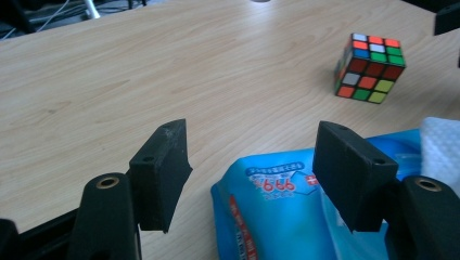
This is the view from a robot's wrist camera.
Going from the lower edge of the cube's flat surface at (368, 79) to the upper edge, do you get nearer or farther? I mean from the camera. nearer
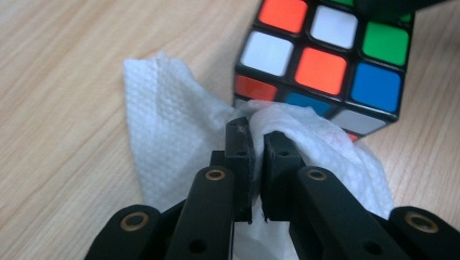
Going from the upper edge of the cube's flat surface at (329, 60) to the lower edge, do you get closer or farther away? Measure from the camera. closer
